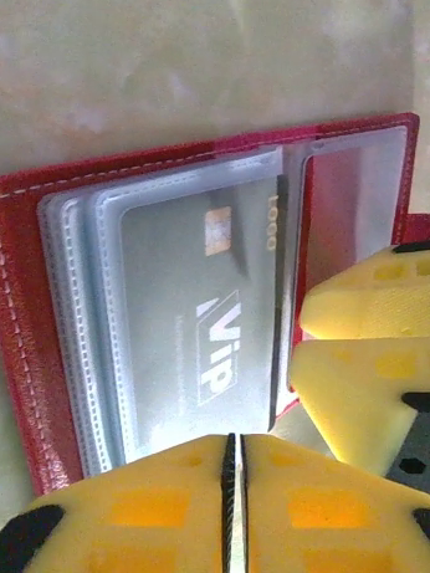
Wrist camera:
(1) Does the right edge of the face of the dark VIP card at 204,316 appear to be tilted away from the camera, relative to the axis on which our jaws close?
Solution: Yes.
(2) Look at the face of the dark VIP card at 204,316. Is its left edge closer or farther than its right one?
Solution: Closer.
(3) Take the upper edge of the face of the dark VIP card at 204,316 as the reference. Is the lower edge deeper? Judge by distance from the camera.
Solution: Yes.
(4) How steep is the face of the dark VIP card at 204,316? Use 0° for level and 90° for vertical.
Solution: 5°.
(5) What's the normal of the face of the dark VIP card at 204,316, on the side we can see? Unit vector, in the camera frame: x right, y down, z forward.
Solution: x=0.72, y=0.27, z=-0.64
